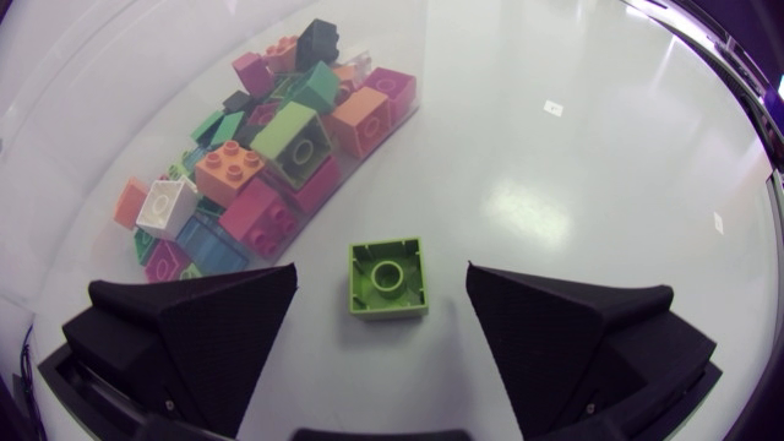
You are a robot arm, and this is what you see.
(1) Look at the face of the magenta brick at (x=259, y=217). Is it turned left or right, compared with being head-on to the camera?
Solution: Right.
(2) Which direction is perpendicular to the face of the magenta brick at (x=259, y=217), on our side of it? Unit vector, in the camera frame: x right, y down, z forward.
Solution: (0.83, 0.46, -0.31)
